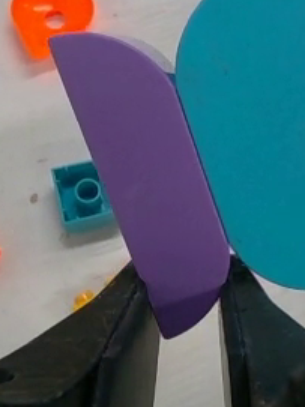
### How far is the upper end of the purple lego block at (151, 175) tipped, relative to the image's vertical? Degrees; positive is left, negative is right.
20

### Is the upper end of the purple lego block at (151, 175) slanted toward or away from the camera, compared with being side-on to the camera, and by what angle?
toward by 16 degrees

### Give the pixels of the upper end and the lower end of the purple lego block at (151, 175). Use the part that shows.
(97, 21) and (205, 323)

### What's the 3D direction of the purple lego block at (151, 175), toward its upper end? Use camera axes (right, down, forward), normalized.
[-0.32, -0.90, -0.30]

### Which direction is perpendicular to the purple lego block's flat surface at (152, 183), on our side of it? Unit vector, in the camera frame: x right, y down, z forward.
[-0.08, 0.34, -0.94]

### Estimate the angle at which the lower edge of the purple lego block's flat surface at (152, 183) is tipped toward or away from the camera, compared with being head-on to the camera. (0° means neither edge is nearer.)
away by 18 degrees

